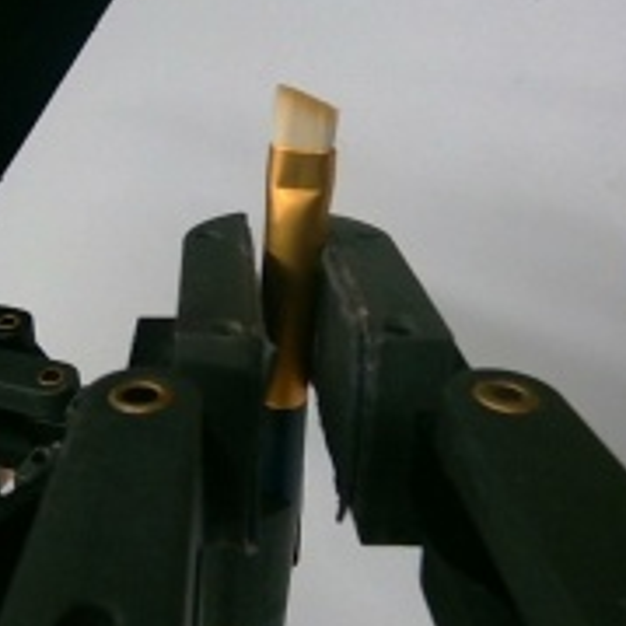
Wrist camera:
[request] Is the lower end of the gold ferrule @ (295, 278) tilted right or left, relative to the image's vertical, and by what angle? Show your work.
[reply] Ends: lower (290, 408); upper (300, 150)
Result: left by 2 deg
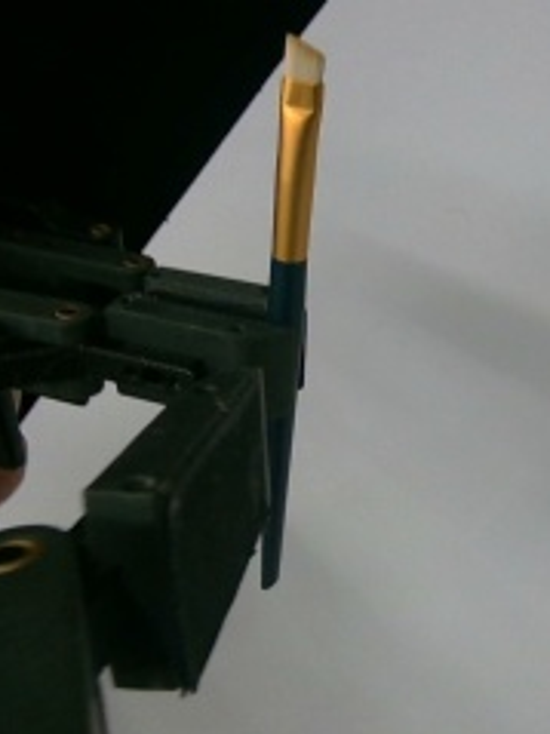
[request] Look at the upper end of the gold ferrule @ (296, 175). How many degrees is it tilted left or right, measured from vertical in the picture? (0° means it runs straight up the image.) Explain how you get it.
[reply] Ends: upper (303, 81); lower (289, 263)
Result: right by 5 deg
